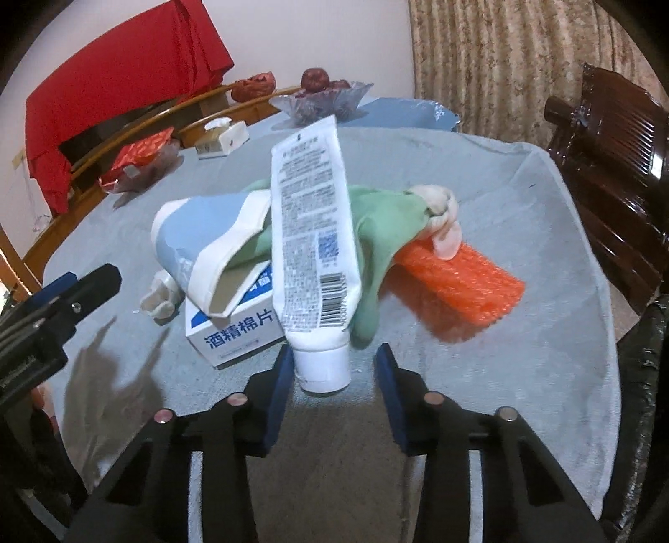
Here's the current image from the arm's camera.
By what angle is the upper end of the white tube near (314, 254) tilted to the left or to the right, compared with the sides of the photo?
Left by 4°.
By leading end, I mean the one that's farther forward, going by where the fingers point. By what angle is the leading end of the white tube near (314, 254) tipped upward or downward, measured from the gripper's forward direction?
Up by 74°.
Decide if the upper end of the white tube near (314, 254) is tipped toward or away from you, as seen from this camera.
Away.
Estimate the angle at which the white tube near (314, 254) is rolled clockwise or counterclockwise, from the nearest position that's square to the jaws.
CCW by 5°.
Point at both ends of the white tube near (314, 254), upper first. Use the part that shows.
(306, 115) and (326, 392)
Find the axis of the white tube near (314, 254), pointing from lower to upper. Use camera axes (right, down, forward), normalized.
x=-0.08, y=-0.99, z=0.08
